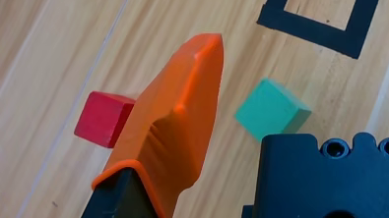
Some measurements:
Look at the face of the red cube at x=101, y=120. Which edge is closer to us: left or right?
The right edge.
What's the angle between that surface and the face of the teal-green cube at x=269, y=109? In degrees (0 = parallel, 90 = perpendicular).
1°.
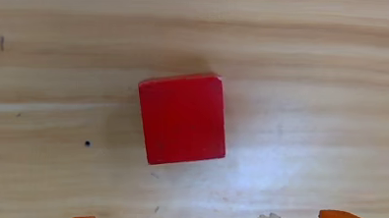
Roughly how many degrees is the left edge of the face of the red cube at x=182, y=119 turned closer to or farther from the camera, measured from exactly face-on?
2° closer to the camera.
